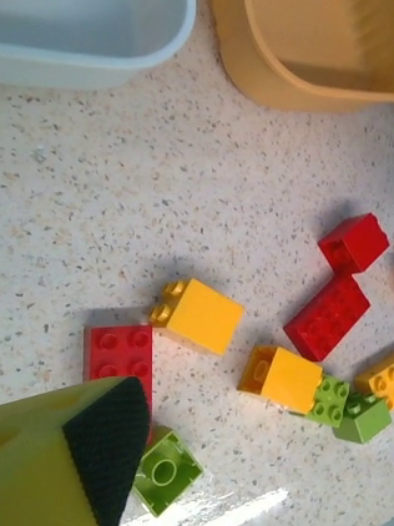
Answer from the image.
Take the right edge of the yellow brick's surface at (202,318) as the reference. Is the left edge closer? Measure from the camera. yes
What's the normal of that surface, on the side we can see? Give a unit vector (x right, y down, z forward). [0.37, -0.10, -0.92]
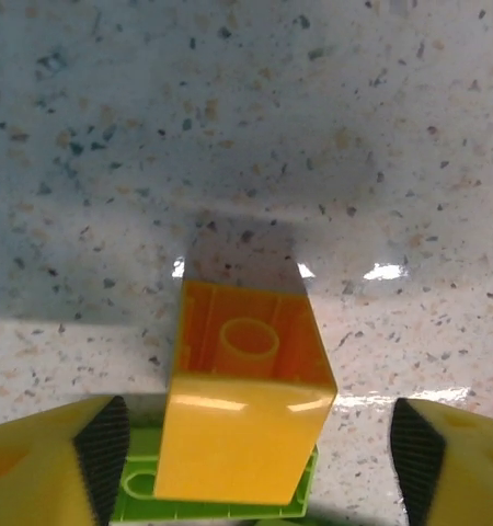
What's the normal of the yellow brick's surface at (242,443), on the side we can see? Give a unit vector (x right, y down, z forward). [0.04, 0.50, -0.86]
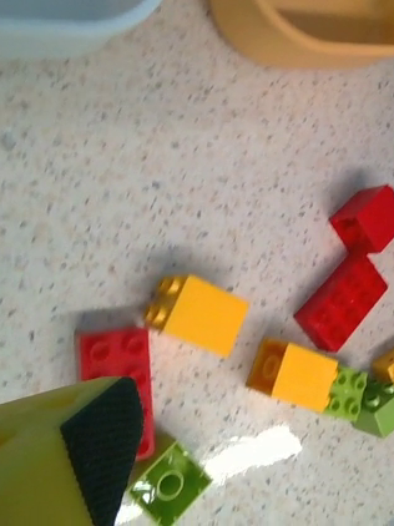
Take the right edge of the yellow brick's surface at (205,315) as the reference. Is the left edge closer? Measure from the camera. yes
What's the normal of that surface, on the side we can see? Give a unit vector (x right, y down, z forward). [0.34, -0.01, -0.94]
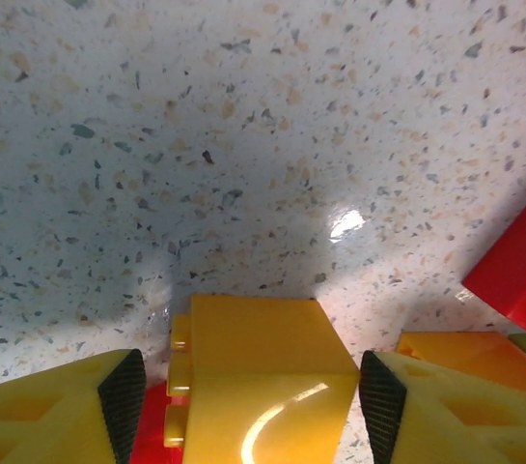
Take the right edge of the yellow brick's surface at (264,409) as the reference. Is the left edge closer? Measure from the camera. yes
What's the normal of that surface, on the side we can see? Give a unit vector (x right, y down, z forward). [0.19, 0.36, -0.92]
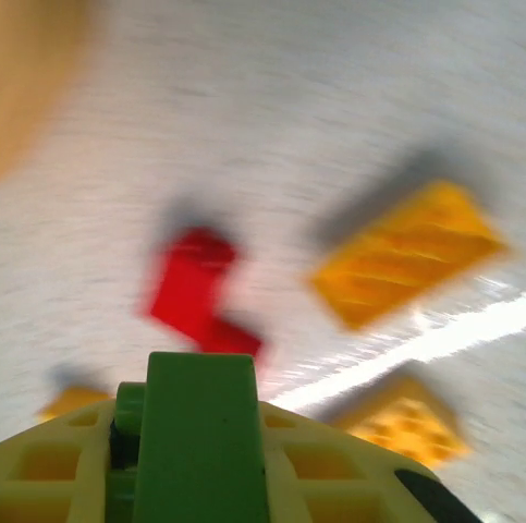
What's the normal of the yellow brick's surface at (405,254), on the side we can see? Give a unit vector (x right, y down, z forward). [-0.27, 0.35, -0.90]
